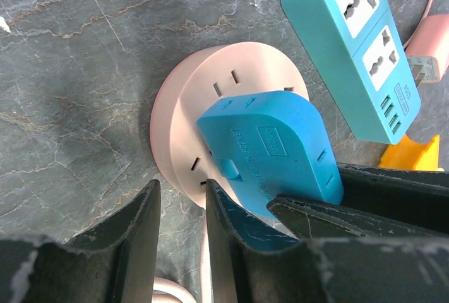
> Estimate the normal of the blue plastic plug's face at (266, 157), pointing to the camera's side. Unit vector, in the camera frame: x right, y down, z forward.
(-0.53, 0.62, -0.58)
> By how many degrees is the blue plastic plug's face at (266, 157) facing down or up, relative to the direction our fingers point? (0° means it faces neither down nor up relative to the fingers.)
1 deg down
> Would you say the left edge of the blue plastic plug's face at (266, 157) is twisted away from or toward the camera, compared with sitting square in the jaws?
Away from the camera
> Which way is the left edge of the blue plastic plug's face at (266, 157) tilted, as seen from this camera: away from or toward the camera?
Away from the camera
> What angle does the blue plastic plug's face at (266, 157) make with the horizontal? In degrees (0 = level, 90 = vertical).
73 deg
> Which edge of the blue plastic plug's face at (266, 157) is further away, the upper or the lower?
The lower edge
